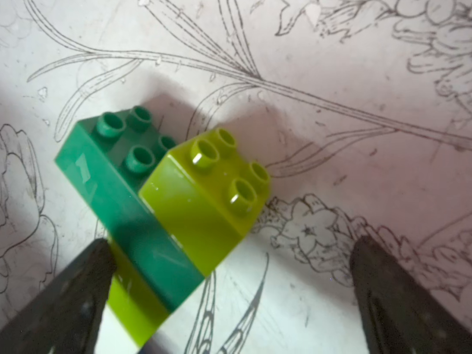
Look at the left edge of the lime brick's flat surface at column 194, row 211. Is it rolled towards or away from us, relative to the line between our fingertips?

Away

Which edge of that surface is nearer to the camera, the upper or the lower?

Upper

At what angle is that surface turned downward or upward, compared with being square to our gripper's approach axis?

21° up

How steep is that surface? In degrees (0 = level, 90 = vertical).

6°

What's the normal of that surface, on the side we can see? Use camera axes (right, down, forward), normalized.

[-0.25, 0.35, -0.90]

